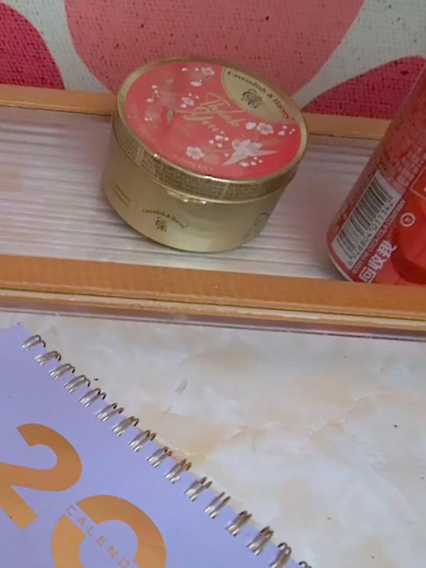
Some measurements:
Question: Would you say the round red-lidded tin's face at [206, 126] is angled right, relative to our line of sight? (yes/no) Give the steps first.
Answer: Normal (right, down, forward): x=0.32, y=-0.70, z=-0.64
Result: yes

